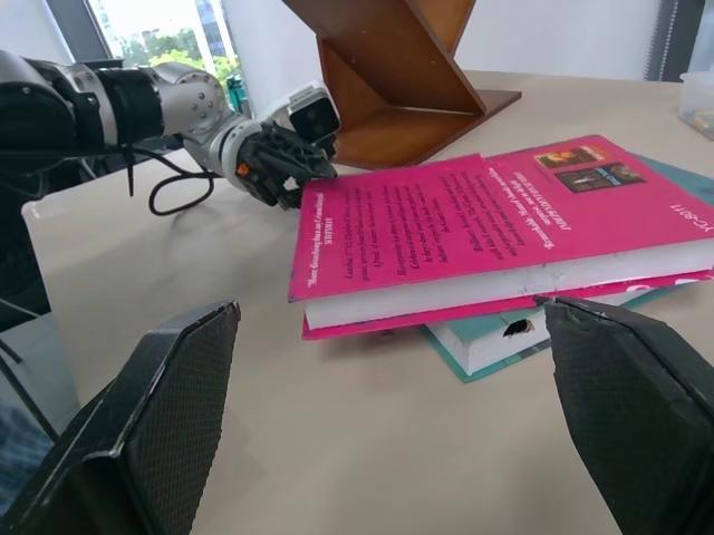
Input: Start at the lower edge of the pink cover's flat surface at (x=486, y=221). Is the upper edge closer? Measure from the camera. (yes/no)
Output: no
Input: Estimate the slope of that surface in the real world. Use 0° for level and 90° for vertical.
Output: 2°
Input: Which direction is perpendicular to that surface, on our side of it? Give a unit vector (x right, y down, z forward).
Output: x=-0.16, y=-0.81, z=-0.56
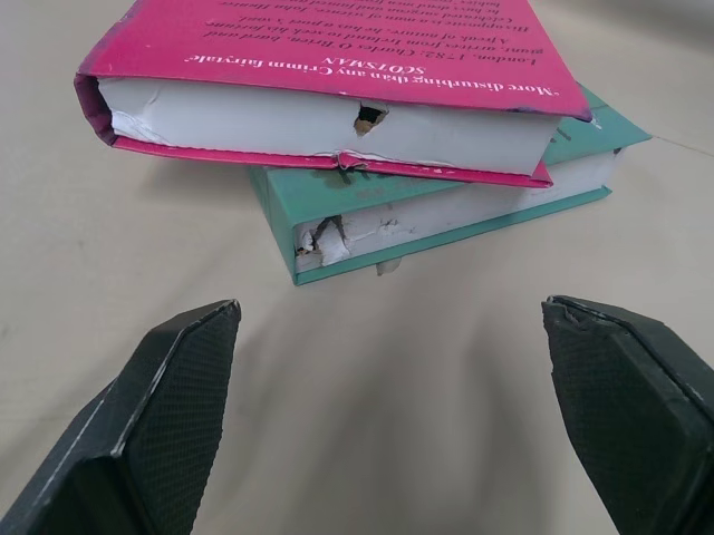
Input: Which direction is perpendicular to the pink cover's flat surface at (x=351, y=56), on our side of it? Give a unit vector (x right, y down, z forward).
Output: x=0.09, y=-0.65, z=-0.75
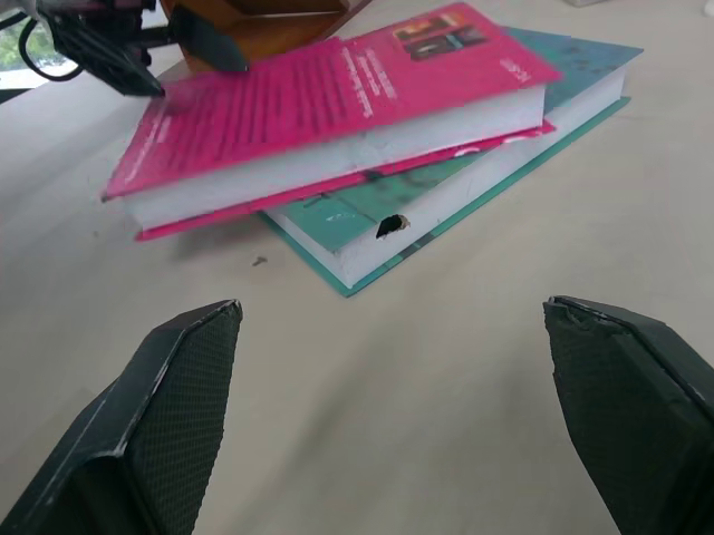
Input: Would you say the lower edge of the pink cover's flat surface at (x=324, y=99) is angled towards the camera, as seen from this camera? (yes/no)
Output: yes
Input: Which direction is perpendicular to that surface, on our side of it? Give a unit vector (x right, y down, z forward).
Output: x=-0.21, y=-0.69, z=-0.69
